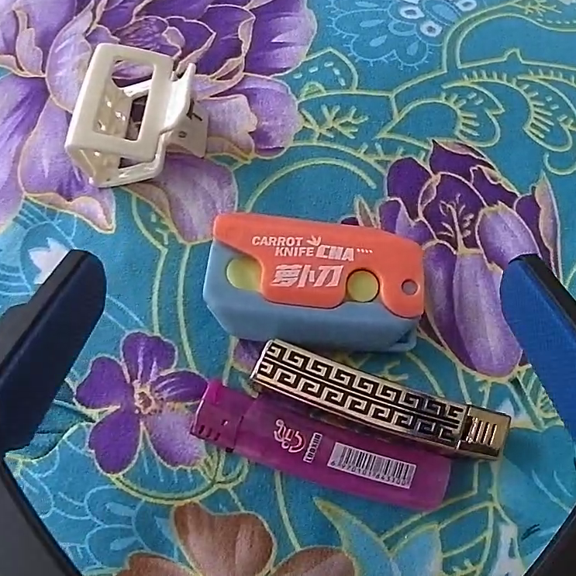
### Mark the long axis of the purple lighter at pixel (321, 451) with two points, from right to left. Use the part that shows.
(449, 486) and (198, 402)

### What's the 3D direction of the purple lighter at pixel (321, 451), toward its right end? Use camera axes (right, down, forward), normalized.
[0.92, 0.38, -0.07]

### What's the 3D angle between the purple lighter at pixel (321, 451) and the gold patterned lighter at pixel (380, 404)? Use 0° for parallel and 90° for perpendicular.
3°.

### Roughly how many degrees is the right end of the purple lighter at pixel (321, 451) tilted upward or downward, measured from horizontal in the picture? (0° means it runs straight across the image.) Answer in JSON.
{"direction": "down", "degrees": 19}

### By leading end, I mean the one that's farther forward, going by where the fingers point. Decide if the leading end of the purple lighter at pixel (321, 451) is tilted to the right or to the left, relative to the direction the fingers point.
Left.

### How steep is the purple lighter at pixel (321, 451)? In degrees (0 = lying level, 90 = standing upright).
1°.

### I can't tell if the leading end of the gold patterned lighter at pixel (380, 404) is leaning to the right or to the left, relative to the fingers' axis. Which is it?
Left.

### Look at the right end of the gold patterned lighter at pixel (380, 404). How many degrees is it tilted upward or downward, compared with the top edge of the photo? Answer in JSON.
{"direction": "down", "degrees": 20}

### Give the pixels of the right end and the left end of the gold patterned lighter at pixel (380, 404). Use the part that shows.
(504, 442) and (259, 355)

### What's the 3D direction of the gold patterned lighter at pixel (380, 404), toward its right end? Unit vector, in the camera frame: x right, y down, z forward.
[0.91, 0.41, -0.11]

